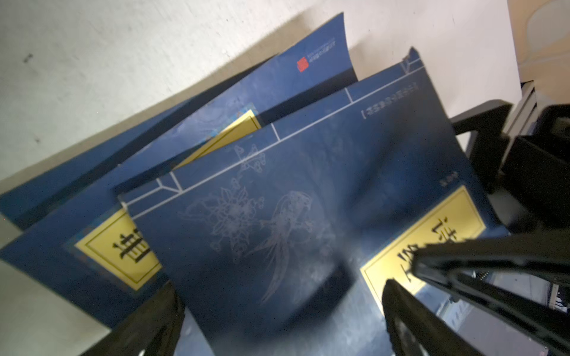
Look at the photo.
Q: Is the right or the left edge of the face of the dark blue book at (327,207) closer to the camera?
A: left
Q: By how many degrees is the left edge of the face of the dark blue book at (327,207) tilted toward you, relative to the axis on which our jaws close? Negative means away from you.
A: 10
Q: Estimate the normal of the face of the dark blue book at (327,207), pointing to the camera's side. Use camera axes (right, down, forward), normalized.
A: (0.18, 0.01, -0.98)
